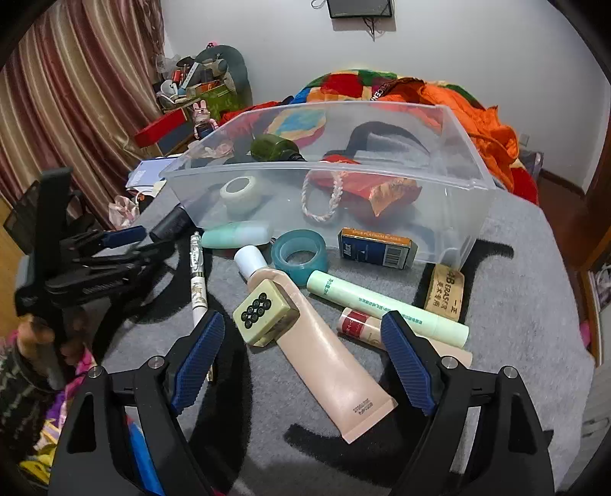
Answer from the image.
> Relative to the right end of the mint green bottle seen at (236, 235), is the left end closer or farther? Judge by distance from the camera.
farther
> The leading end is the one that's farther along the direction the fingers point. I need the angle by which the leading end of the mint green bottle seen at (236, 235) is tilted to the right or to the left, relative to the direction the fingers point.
68° left
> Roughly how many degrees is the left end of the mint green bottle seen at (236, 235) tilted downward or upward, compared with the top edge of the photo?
8° down
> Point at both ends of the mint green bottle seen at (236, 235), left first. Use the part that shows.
(201, 241) and (272, 231)
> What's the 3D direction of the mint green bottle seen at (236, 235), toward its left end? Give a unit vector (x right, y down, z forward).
[-0.92, 0.07, 0.38]
